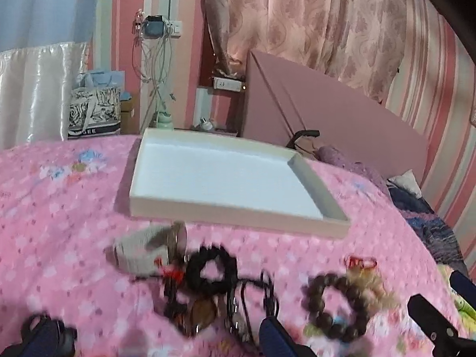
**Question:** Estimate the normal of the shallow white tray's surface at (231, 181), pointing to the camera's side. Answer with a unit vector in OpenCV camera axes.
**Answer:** (0.26, -0.84, -0.48)

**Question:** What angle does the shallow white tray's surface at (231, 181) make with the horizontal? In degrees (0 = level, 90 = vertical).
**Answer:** 1 deg

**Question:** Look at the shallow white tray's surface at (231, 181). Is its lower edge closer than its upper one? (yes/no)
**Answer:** yes

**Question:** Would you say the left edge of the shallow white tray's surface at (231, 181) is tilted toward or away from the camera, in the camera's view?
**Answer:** toward

